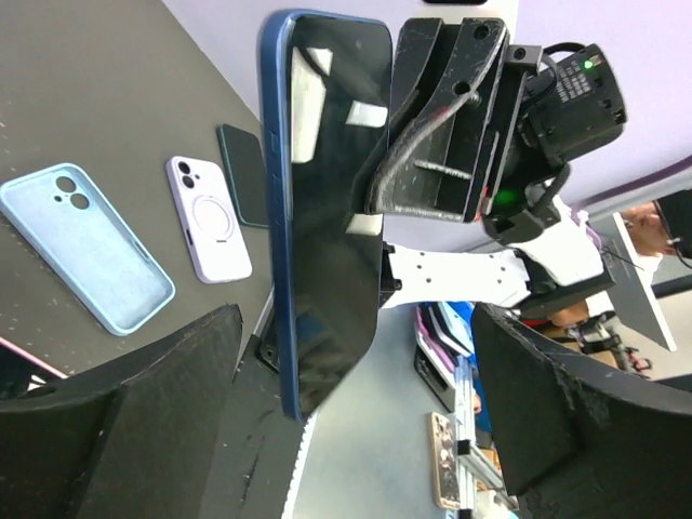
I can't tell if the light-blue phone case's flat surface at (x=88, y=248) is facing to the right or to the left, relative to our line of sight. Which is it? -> Right
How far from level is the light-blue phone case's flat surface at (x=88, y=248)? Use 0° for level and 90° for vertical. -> 1 degree
